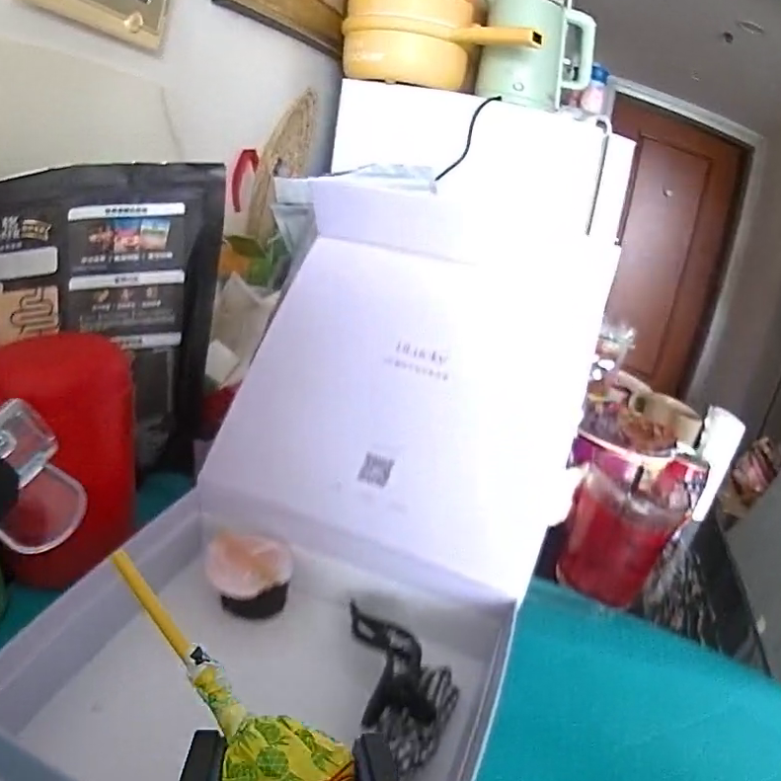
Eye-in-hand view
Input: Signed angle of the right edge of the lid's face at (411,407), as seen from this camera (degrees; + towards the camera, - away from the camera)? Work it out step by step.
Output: Normal (right, down, forward): (-0.09, -0.47, -0.88)
Result: 3
